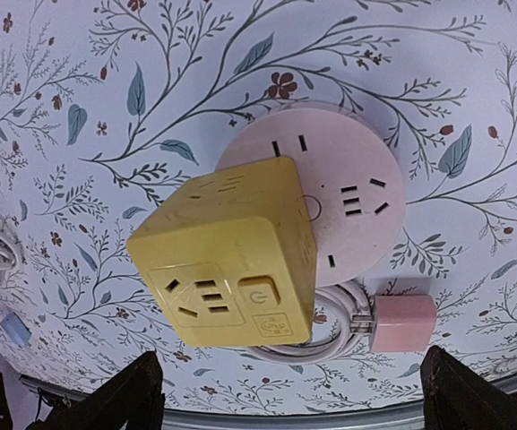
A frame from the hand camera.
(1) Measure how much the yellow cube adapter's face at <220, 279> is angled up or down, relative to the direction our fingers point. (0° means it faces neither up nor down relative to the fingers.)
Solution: Down by 2 degrees
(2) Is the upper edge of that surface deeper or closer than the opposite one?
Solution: Closer
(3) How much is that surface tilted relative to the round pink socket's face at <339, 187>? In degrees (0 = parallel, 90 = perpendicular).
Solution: 1 degree
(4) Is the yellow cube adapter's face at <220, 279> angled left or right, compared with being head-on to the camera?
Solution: Left
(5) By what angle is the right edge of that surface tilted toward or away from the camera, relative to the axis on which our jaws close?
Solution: Toward by 7 degrees
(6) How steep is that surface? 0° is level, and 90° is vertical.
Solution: 1 degree
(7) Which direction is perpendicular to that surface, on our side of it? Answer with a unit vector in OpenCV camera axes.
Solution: (-0.20, 0.46, -0.87)
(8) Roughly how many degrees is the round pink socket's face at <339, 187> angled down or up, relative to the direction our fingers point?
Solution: Down by 1 degree
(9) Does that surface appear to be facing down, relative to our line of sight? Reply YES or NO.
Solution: YES
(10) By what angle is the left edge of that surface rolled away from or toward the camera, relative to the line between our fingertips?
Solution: Away by 7 degrees
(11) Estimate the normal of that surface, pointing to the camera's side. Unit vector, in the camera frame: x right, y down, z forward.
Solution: (-0.20, 0.44, -0.88)
